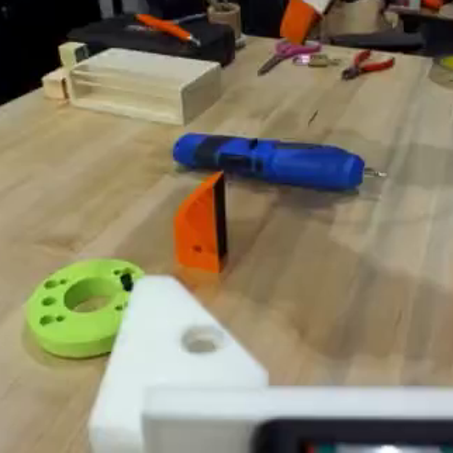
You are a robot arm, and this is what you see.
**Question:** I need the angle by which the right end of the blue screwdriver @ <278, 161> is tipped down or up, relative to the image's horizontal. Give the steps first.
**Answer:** Ends: right <384, 176>; left <173, 147>
Result: 8 deg down

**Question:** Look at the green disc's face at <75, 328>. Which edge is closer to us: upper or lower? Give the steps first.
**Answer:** Normal (right, down, forward): [-0.04, -0.81, -0.59]
Result: lower

